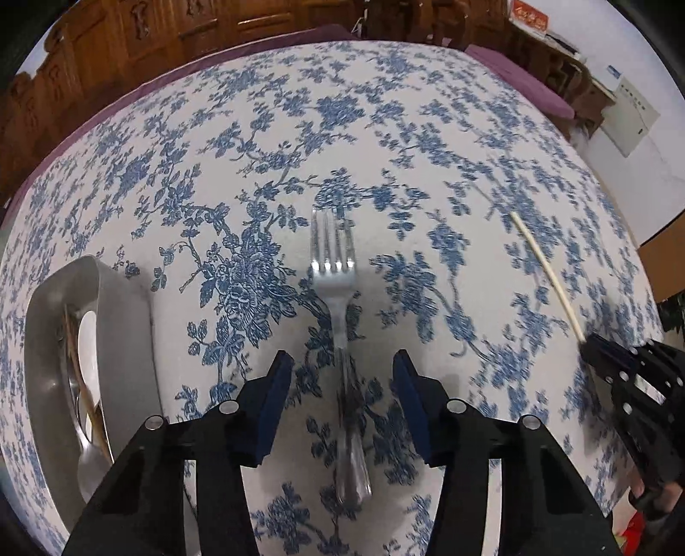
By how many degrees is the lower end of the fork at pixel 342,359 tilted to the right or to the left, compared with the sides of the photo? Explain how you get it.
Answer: Ends: lower 356,508; upper 329,207
Result: Right by 5 degrees
